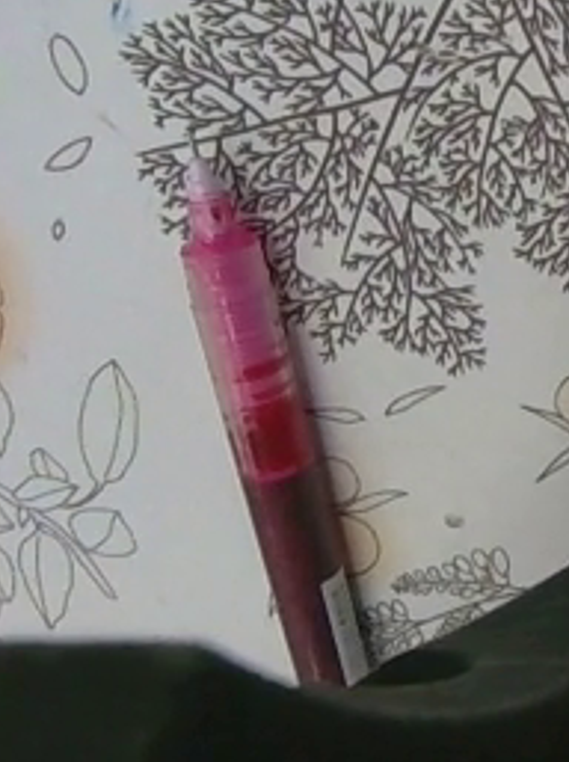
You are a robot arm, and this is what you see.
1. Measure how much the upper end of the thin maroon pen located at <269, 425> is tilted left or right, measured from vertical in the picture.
15 degrees left.
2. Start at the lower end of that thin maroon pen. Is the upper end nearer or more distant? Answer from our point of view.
Nearer.
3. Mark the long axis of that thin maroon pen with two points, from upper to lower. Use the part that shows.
<197, 160> and <342, 685>
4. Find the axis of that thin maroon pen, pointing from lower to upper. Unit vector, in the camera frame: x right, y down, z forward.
(-0.23, -0.91, -0.34)
